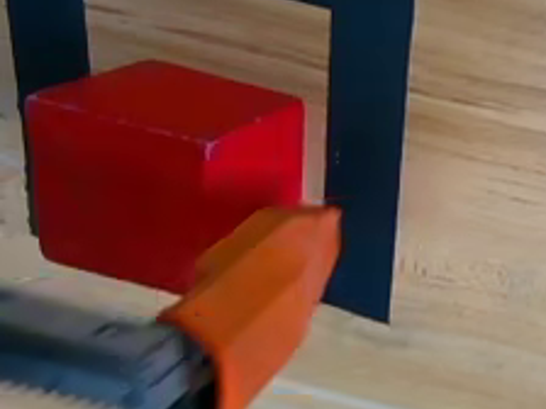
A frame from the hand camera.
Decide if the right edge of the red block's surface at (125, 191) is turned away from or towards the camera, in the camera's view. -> towards
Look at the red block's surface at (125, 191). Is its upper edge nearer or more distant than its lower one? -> nearer
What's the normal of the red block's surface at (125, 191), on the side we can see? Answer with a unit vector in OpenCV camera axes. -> [-0.51, 0.35, -0.79]
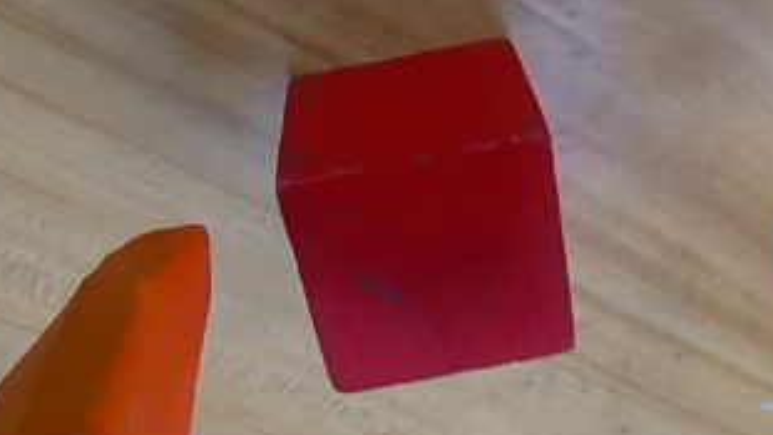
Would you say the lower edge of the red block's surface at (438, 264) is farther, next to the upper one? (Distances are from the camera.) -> yes
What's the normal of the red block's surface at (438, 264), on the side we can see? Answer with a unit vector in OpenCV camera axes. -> [0.02, 0.49, -0.87]
